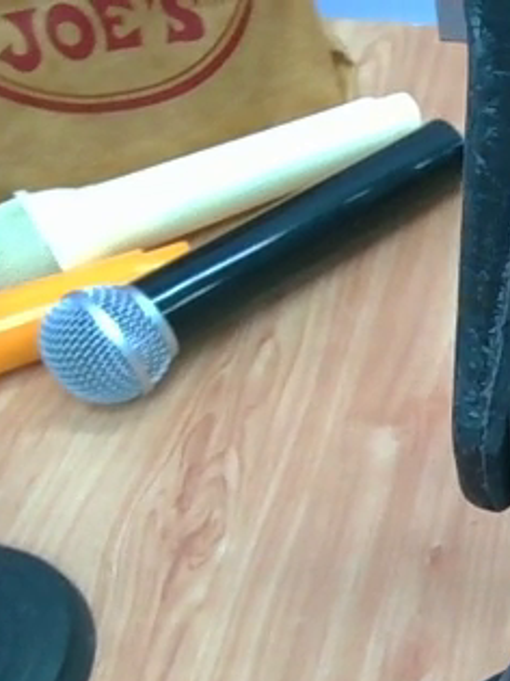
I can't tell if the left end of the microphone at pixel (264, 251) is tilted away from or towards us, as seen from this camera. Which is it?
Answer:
Towards.
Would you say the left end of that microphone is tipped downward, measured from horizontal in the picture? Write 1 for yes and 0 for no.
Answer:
1
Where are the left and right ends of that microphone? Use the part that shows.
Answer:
(58, 380) and (458, 131)
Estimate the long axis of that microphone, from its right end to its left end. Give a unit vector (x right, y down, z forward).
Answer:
x=-0.76, y=0.56, z=-0.34
